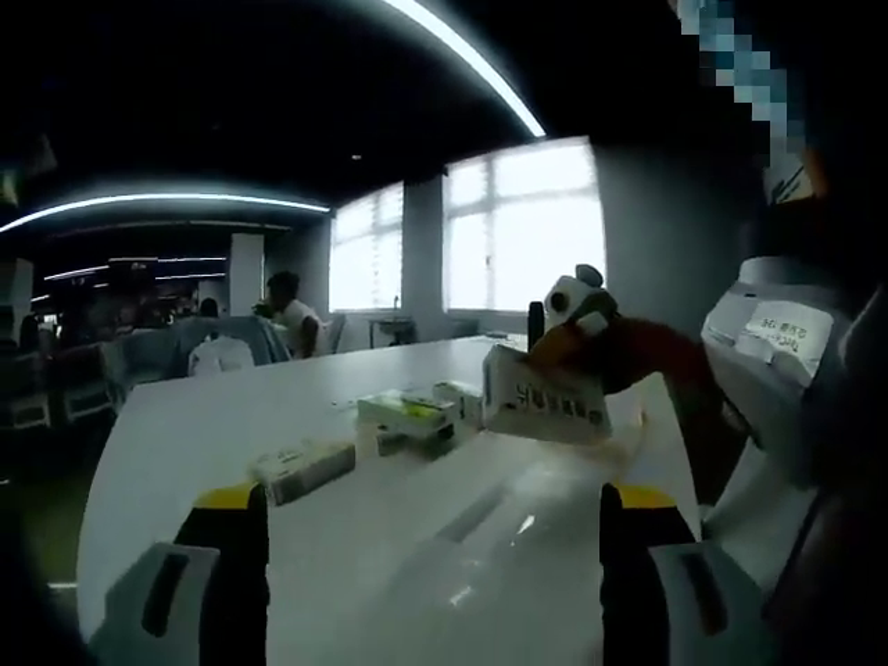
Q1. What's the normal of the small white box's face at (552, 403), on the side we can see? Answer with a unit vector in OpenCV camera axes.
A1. [0.35, -0.54, -0.76]

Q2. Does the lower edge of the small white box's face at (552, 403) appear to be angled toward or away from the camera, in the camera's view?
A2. toward the camera

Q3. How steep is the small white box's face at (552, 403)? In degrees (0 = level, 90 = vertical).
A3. 52°

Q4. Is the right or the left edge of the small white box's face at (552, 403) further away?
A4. the right edge

